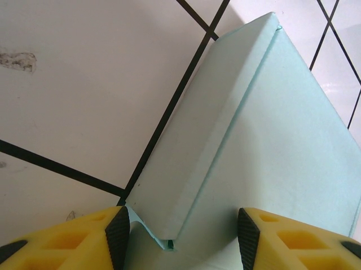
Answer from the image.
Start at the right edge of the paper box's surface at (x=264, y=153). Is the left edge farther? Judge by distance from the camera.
No.
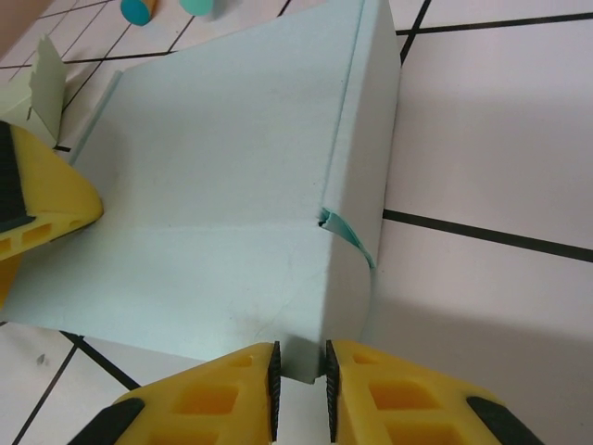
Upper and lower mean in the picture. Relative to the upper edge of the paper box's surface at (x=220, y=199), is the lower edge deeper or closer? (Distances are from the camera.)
Closer.
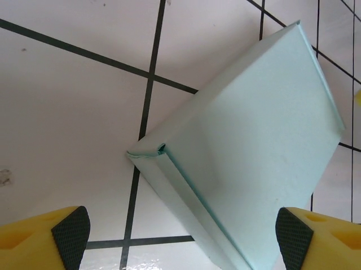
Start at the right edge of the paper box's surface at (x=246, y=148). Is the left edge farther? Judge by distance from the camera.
No.
